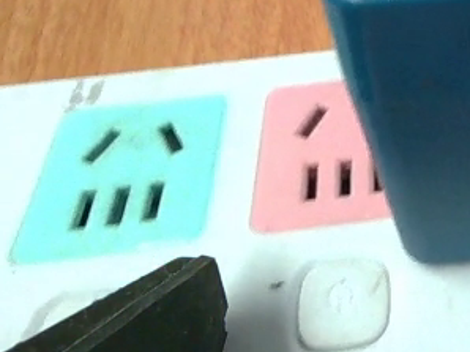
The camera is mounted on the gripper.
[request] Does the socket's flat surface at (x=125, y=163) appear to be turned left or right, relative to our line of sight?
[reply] Left
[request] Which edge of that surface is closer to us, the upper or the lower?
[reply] Lower
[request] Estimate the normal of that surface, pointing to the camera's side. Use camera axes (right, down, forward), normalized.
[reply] (-0.34, -0.53, -0.78)
